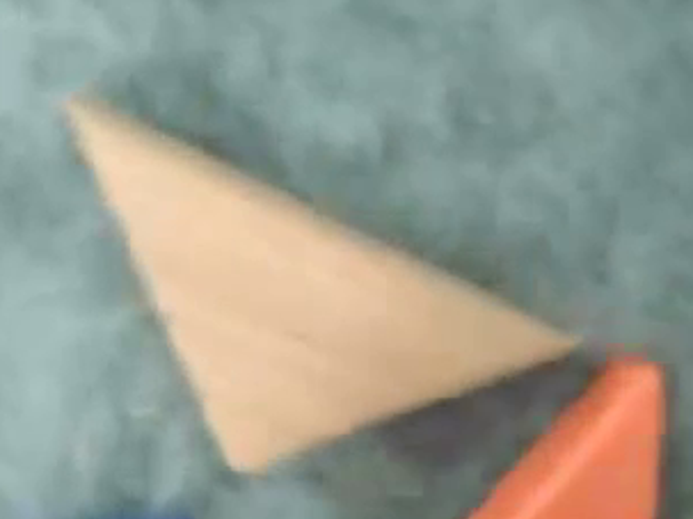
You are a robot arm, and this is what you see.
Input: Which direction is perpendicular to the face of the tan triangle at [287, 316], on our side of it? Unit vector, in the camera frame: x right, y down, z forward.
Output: (-0.07, 0.16, -0.98)
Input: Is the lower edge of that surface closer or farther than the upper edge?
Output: Farther
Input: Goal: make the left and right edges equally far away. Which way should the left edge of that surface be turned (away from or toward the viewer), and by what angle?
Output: Turn it 7 deg toward the viewer
